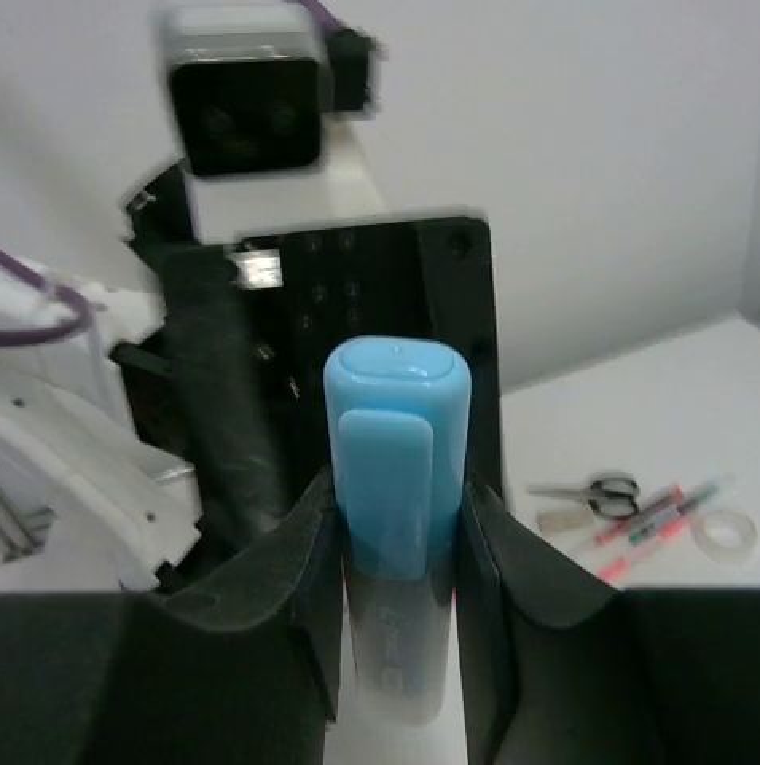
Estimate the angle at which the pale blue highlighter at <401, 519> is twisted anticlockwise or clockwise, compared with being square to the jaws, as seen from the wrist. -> 1 degree clockwise
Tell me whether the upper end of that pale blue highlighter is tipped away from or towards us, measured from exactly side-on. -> Towards
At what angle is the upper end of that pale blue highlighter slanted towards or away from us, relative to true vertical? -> 3 degrees towards
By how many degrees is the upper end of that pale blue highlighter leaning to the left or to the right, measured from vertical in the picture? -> 1 degree right
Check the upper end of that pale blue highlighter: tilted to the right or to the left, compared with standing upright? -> Right
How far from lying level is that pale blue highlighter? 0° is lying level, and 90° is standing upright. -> 79 degrees
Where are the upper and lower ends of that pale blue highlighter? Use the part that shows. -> <404, 337> and <397, 722>
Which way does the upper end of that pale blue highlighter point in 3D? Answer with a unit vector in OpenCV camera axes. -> x=-0.01, y=-0.83, z=-0.56
